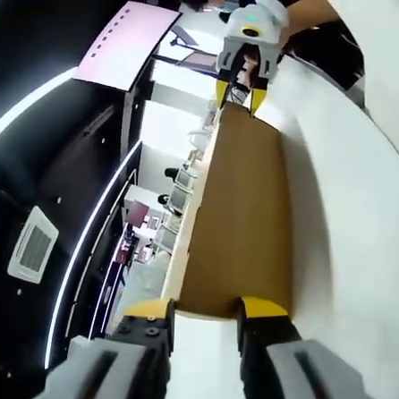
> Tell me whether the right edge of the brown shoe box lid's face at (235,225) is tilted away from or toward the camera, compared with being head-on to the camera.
away
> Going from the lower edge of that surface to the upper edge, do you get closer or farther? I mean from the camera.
farther
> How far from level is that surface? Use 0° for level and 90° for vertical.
88°
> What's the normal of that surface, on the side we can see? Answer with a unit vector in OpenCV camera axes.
x=0.36, y=-0.52, z=-0.78
